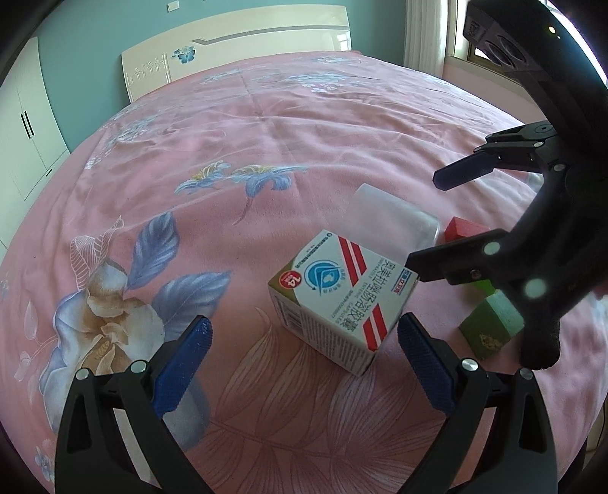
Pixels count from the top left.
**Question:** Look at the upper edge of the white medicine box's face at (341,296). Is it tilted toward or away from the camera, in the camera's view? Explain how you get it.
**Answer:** Normal (right, down, forward): [-0.06, -0.69, -0.72]
Result: Away from the camera

